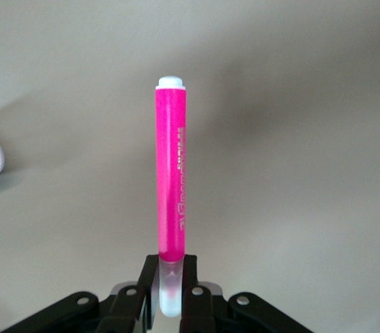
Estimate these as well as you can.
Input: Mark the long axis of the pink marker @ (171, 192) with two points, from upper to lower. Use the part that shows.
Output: (170, 76) and (172, 316)
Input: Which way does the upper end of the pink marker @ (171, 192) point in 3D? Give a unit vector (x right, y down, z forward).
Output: x=0.01, y=-0.96, z=-0.27
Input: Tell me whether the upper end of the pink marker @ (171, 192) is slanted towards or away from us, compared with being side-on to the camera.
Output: Towards us
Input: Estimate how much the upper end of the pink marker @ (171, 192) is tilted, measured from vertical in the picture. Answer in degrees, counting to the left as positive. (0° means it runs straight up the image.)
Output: 0
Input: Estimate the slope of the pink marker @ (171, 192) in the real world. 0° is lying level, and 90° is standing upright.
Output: 14°
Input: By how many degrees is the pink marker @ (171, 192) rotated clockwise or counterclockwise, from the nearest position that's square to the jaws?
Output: Clockwise by 2°
